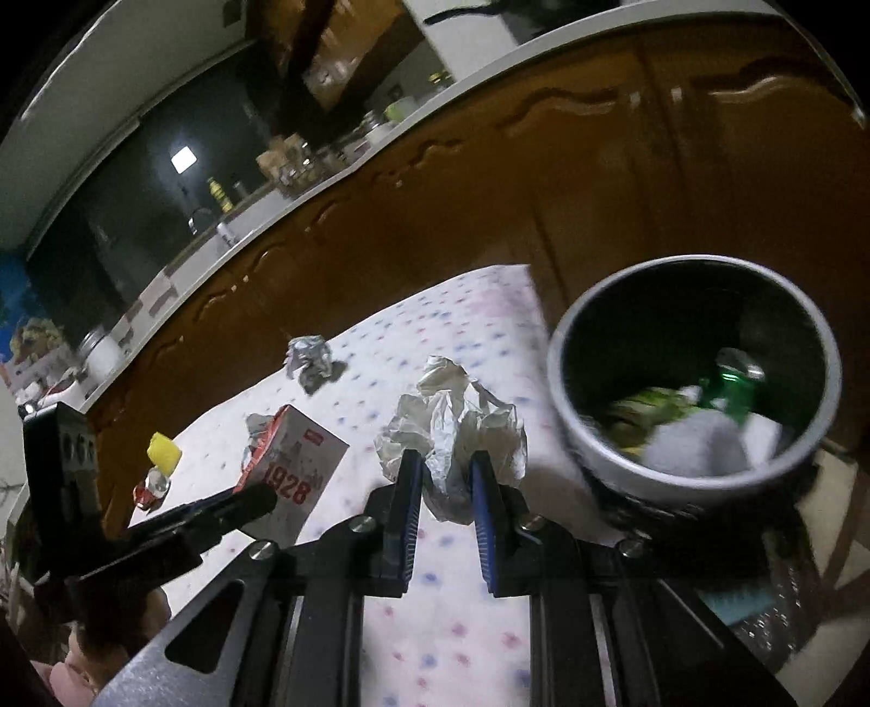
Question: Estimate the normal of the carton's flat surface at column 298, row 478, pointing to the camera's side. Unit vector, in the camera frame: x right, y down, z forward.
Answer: (0.78, -0.15, -0.60)

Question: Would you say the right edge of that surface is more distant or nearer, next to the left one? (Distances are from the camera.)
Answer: more distant

